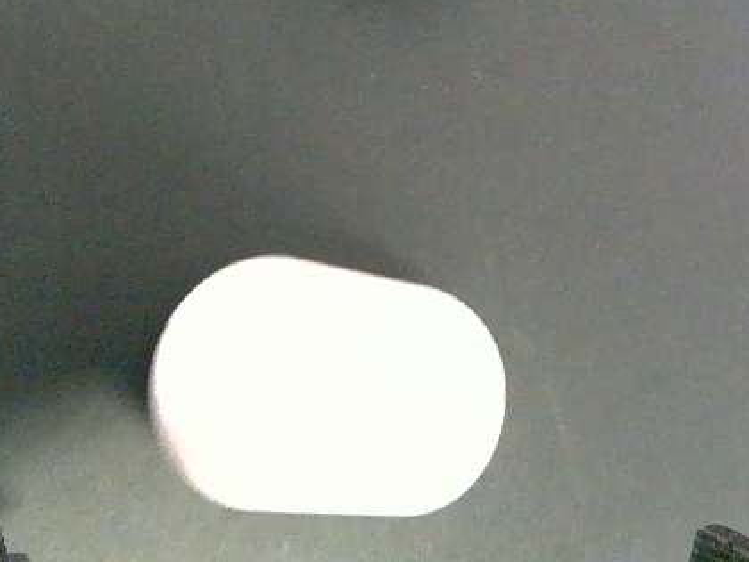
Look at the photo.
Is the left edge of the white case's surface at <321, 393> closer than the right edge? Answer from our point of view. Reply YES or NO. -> YES
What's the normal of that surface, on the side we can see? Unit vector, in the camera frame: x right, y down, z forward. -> (0.53, -0.02, -0.85)
